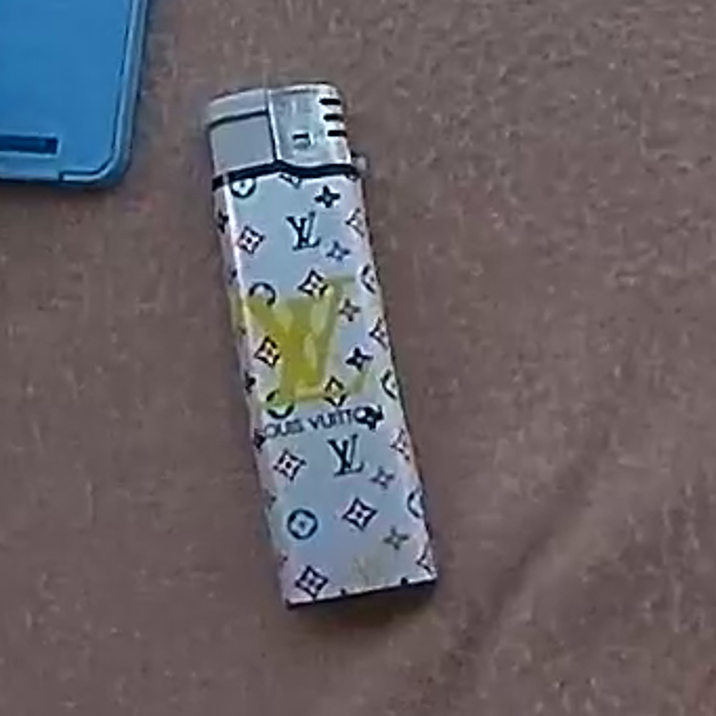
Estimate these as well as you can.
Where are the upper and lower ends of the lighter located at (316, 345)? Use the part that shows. (277, 86) and (358, 602)
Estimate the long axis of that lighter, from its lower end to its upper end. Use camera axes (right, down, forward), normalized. x=-0.16, y=-0.97, z=0.20
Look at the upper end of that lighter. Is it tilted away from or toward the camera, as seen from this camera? away from the camera
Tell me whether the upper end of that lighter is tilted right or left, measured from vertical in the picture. left
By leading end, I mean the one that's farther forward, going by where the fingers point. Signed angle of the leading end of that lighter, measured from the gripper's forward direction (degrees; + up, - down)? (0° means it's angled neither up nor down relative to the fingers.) 42
